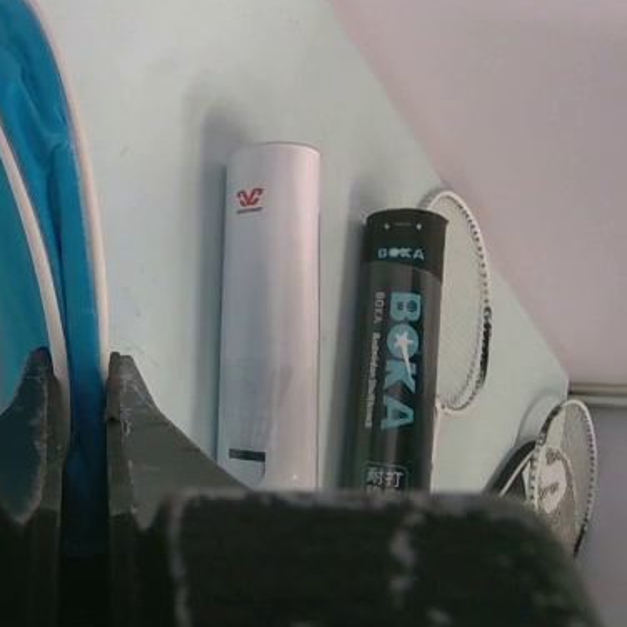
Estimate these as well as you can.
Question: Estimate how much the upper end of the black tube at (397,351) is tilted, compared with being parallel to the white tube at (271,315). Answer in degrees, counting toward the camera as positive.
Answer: -10

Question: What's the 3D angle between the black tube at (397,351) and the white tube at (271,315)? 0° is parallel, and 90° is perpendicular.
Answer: 12 deg

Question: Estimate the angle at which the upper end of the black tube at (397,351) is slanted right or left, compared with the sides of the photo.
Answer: right by 6 deg

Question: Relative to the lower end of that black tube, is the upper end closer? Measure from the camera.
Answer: no

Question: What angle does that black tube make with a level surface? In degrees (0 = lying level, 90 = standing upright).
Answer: 1 deg

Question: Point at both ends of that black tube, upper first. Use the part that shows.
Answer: (412,209) and (380,495)

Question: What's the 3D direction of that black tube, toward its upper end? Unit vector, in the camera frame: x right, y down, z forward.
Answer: [0.13, -0.96, 0.23]

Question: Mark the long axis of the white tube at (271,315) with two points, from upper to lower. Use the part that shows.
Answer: (272,143) and (269,489)

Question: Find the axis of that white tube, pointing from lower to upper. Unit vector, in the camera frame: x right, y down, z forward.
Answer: [0.01, -1.00, 0.07]

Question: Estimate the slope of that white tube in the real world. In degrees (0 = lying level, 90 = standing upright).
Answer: 1 deg

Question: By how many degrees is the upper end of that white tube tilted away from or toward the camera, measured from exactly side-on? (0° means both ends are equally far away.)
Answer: away from the camera by 4 deg

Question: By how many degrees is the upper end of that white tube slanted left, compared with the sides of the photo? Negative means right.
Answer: -1

